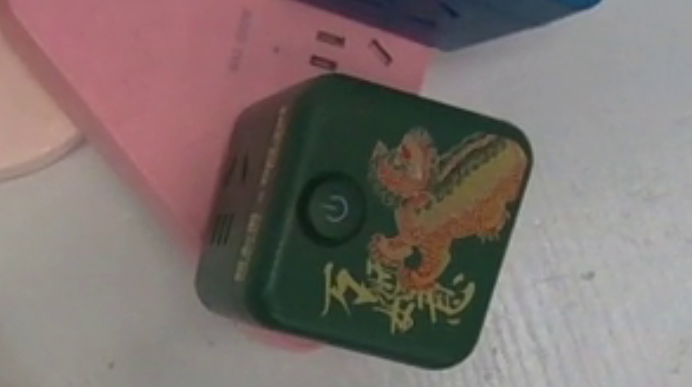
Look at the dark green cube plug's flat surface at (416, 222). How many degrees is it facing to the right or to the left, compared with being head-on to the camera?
Right by 23 degrees.
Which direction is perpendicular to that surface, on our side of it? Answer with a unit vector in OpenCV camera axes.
[0.33, -0.03, -0.95]
